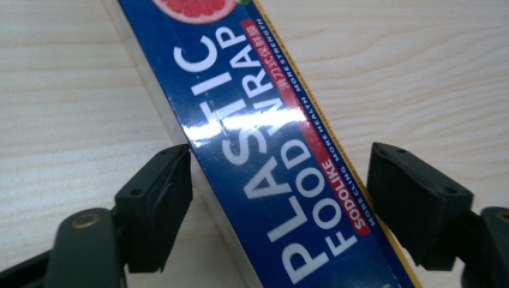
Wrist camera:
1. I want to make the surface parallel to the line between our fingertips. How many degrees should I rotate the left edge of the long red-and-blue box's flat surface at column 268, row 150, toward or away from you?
Turn it 13° away from me
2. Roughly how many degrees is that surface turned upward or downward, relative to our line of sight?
10° up
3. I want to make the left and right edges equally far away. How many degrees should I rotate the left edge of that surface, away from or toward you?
Turn it 16° away from me
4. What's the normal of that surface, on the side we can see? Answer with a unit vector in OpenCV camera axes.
[0.23, -0.20, -0.95]
